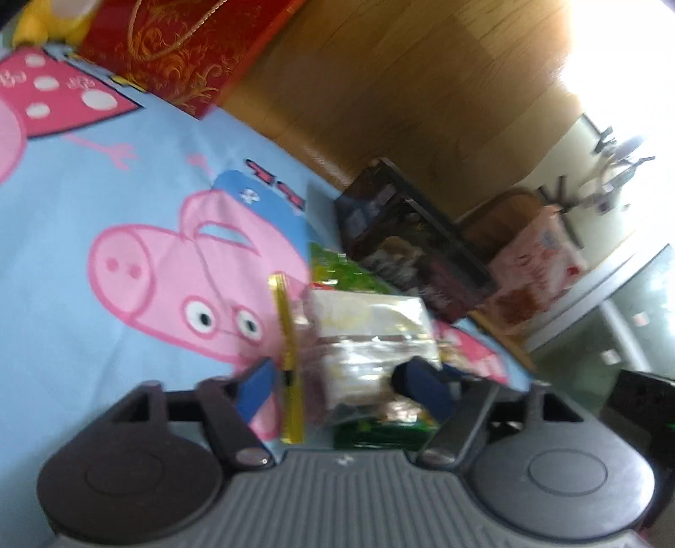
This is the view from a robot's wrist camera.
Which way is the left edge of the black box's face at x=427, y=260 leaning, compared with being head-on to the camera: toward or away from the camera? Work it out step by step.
Normal (right, down, forward): (0.11, 0.62, -0.77)
Result: toward
